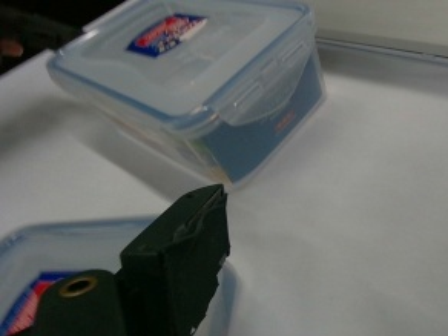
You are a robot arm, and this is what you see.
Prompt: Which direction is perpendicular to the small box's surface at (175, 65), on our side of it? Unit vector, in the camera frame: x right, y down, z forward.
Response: (-0.43, -0.60, -0.67)

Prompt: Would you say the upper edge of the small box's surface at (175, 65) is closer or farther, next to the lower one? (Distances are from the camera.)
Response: farther

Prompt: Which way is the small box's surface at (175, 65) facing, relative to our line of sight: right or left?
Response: left

